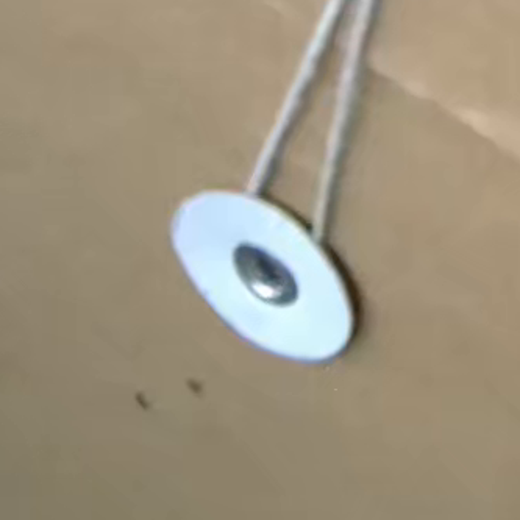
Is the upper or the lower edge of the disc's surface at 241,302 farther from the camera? lower
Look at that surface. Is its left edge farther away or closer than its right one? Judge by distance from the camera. farther away
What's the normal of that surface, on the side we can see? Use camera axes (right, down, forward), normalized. (-0.65, 0.62, -0.45)
